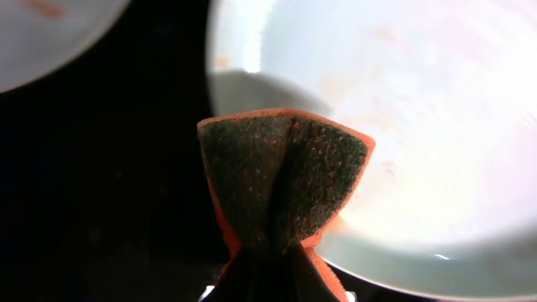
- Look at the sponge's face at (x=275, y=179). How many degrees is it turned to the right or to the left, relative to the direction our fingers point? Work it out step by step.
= Normal (right, down, forward): (-0.04, -0.16, -0.99)
Fingers: (0.01, -0.44, 0.90)
Result: To the left by 2°.
